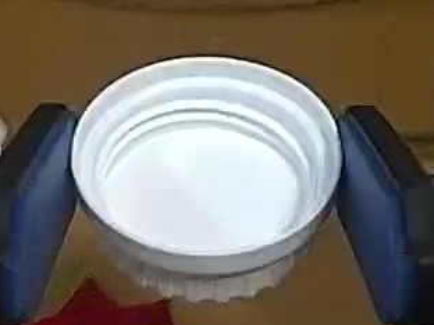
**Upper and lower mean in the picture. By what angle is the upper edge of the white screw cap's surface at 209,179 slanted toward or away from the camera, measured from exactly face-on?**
26° away

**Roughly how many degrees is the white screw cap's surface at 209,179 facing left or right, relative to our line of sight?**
1° right

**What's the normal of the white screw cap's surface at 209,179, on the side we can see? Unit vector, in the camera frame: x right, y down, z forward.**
[0.02, -0.45, -0.89]

